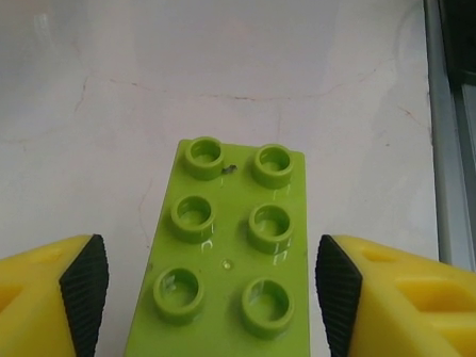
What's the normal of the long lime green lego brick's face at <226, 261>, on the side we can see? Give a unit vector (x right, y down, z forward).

[0.04, -0.59, -0.81]

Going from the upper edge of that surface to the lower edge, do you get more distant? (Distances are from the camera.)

no

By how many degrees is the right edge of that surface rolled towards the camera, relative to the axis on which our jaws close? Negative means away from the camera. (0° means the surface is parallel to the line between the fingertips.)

0

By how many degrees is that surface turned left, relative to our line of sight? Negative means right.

-2

